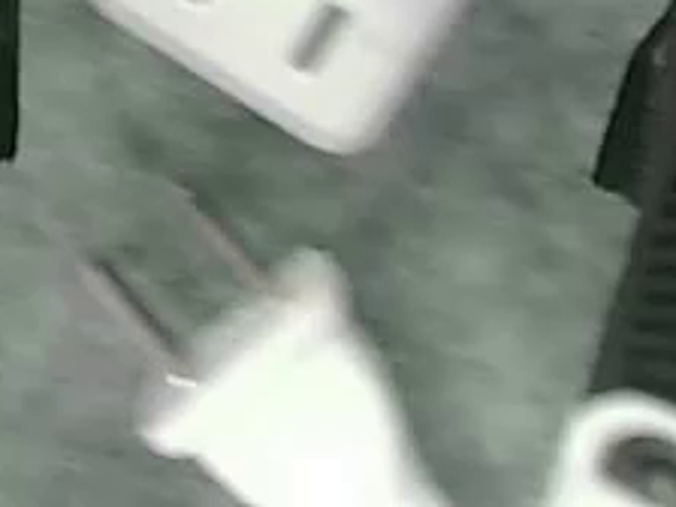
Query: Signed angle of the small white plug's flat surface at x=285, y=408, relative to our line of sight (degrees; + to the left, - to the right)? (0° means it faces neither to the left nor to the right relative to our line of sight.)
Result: -5
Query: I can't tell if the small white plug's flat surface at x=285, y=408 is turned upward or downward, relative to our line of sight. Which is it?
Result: Downward
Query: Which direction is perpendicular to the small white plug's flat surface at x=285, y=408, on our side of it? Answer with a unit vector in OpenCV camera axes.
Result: (0.11, 0.43, -0.90)
